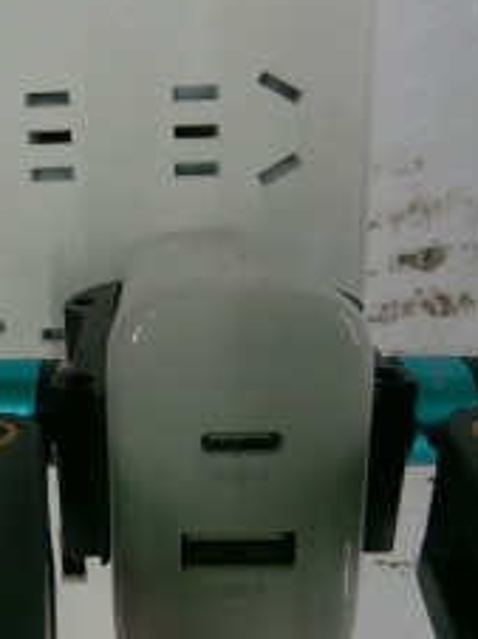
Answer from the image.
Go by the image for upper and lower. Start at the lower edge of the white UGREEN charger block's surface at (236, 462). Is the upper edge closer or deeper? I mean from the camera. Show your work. Normal (right, down, forward): x=0.13, y=0.25, z=-0.96
Result: closer
